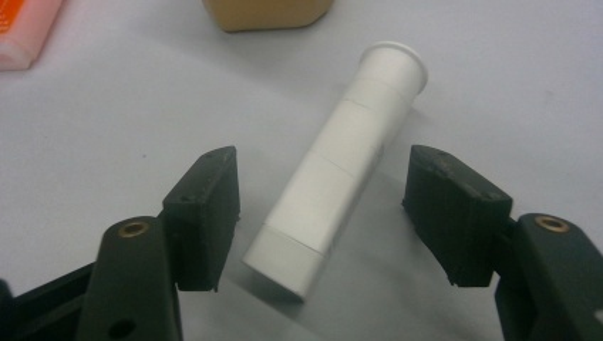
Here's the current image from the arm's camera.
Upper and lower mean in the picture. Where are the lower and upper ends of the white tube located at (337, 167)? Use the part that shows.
(270, 278) and (409, 48)
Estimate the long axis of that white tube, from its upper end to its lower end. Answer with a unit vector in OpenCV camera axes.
(-0.51, 0.78, -0.36)
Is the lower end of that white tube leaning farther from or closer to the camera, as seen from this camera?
Closer
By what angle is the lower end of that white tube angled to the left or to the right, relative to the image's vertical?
31 degrees left
